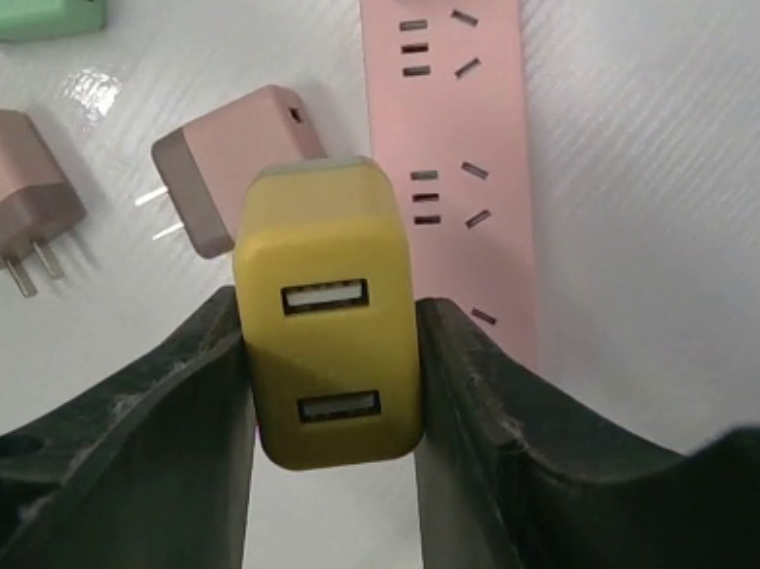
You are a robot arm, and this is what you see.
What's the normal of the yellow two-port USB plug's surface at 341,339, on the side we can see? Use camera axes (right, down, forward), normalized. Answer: [0.11, 0.32, -0.94]
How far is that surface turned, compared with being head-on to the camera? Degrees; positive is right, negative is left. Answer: 4
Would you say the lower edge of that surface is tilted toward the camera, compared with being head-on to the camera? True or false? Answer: False.
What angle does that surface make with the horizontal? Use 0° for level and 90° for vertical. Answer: 18 degrees.
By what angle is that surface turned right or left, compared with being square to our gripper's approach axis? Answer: Right by 5 degrees.
